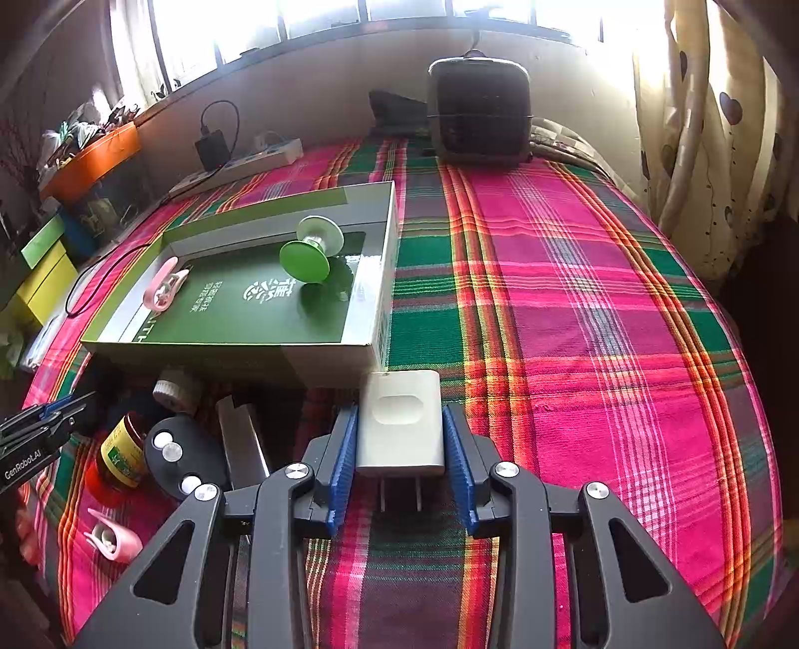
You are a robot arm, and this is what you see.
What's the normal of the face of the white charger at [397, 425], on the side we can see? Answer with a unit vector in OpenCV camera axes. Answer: [-0.07, -0.62, -0.78]
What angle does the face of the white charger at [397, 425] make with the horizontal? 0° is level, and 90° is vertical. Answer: 3 deg
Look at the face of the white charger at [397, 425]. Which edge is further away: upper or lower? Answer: the upper edge
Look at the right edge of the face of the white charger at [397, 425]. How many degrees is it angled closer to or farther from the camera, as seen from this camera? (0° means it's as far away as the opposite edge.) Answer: closer to the camera by 4 deg
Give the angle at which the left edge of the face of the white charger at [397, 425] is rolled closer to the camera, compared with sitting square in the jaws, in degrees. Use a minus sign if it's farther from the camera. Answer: -4
